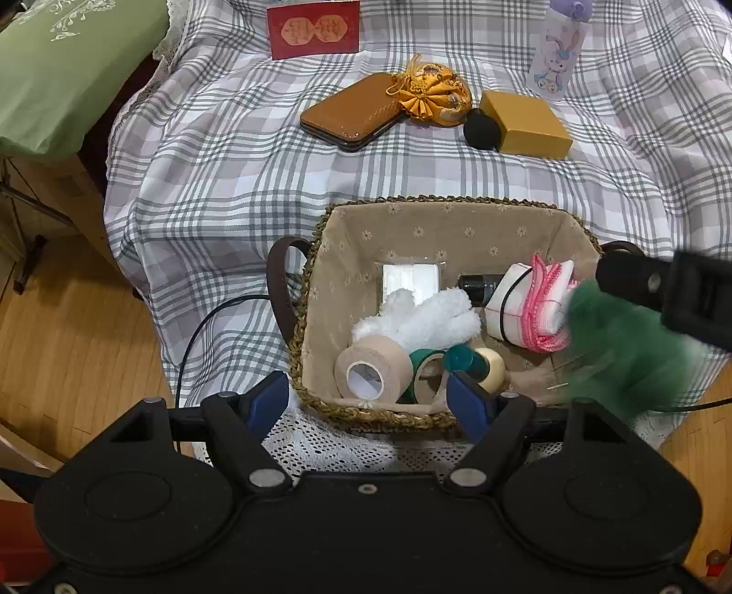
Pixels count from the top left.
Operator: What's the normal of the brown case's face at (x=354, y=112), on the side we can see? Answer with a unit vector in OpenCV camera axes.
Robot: (0.03, -0.43, -0.90)
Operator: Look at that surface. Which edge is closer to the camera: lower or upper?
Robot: Lower.
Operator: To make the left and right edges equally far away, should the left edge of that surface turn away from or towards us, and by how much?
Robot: 0 degrees.
